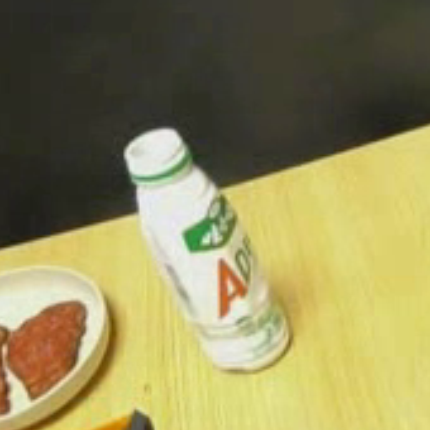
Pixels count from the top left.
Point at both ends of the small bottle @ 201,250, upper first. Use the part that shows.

144,132 and 263,366

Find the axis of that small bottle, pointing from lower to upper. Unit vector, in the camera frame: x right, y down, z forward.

x=-0.35, y=-0.83, z=-0.44

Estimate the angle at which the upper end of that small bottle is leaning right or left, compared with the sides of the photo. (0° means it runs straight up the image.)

27° left

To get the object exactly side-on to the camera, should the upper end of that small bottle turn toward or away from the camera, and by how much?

Turn it 29° away from the camera

